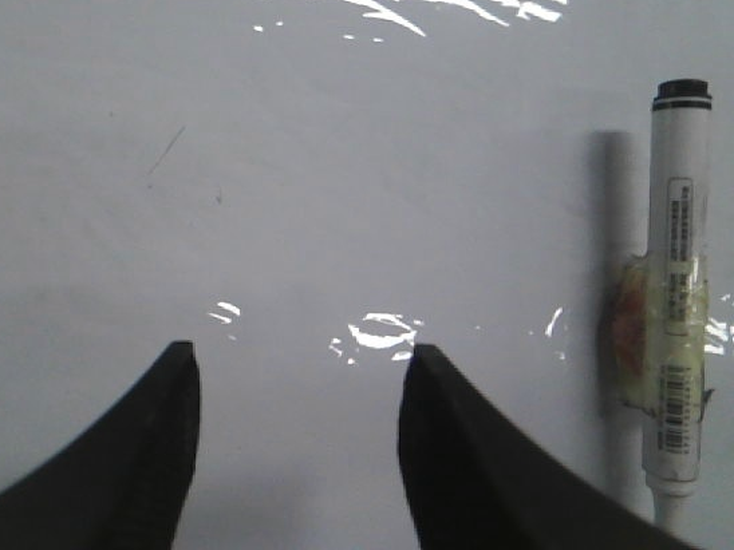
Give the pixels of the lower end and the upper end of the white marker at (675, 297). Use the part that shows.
(668, 530) and (682, 79)

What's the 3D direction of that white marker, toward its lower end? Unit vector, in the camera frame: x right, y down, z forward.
(-0.05, 1.00, 0.07)

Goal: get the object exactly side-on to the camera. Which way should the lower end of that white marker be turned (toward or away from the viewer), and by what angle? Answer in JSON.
{"turn": "toward", "degrees": 4}

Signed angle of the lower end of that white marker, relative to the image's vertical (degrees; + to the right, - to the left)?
-2

